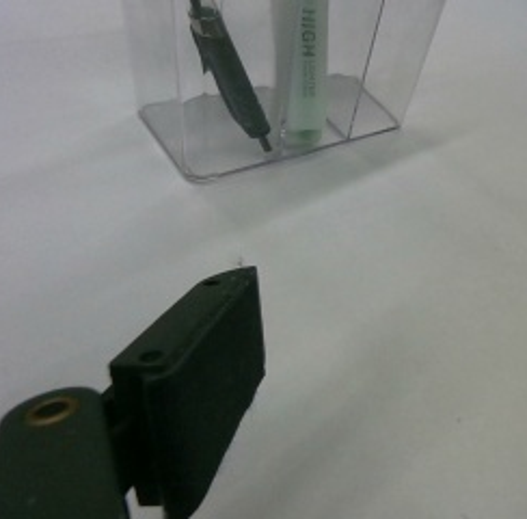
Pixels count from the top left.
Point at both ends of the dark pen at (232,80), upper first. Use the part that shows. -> (192,0) and (267,151)
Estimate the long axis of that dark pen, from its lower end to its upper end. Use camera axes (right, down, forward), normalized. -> x=-0.31, y=-0.42, z=-0.85
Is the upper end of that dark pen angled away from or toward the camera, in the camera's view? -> toward
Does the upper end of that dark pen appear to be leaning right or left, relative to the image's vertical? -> left
